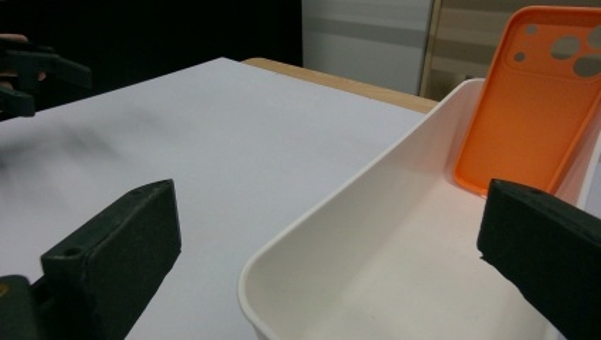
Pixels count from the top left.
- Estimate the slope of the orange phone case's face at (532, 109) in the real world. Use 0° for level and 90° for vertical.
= 75°
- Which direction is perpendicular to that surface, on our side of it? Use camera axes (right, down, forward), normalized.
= x=-0.68, y=0.23, z=-0.70
